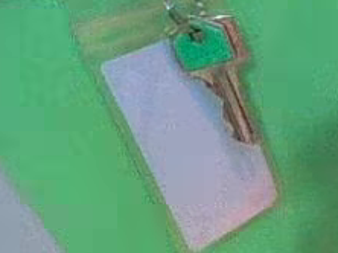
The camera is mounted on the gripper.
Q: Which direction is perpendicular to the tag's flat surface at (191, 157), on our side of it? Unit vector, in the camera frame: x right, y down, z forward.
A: [0.41, 0.11, -0.90]
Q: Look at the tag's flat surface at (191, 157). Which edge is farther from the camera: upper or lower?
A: Lower
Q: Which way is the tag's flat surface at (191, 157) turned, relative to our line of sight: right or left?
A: Right
